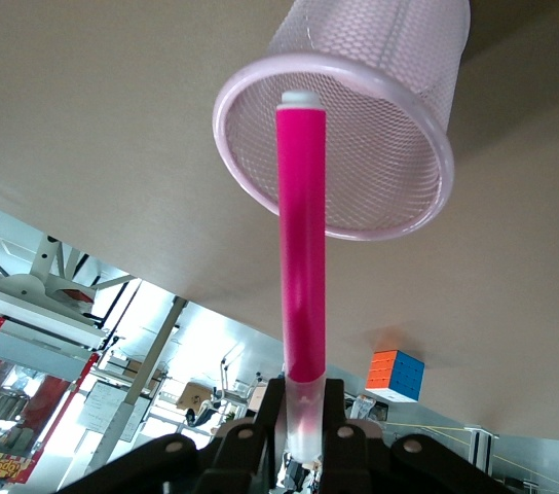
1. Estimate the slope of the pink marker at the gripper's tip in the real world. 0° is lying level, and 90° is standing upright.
36 degrees
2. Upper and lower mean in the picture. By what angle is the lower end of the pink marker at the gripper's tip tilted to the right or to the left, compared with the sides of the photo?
right by 1 degree
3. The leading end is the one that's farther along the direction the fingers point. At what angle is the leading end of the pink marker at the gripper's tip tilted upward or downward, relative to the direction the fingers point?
down by 72 degrees
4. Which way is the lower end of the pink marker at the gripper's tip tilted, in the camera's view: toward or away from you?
away
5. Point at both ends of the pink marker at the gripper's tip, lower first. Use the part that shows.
[306, 462] and [301, 91]
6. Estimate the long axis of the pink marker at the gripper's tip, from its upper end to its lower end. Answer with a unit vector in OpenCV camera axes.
[0.03, 0.92, 0.38]
